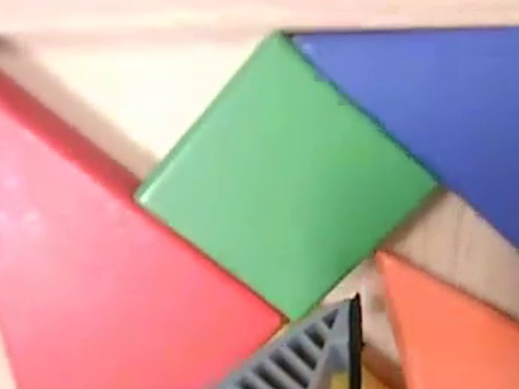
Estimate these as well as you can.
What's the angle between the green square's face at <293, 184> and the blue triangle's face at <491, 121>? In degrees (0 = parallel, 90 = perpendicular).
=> 1°
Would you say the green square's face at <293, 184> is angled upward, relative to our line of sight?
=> No
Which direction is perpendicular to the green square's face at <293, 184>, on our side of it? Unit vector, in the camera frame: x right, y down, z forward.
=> [-0.12, 0.36, -0.92]
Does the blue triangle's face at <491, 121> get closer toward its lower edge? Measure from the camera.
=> No
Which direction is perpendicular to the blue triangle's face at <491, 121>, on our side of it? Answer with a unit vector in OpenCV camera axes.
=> [-0.14, 0.37, -0.92]
